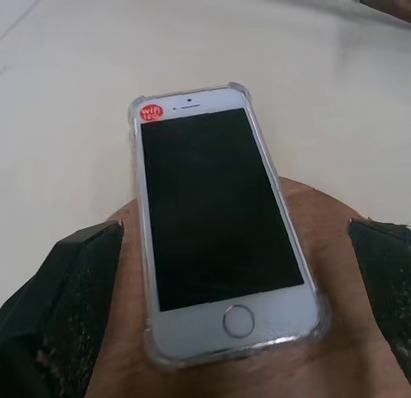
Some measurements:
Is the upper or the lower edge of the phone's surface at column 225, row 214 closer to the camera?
the lower edge
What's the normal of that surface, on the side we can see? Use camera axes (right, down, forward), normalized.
x=-0.03, y=-0.53, z=-0.85
